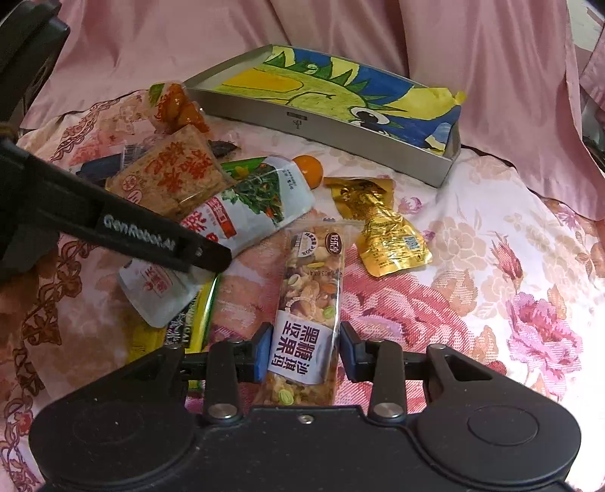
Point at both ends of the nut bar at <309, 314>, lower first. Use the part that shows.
<297, 411> and <319, 216>
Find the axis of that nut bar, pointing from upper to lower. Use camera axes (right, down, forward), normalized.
[-0.11, 0.77, -0.62]
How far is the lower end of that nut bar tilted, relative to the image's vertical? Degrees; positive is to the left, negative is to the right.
6
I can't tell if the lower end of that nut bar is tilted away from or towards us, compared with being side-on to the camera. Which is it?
Towards us.
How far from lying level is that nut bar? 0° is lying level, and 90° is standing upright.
6 deg.
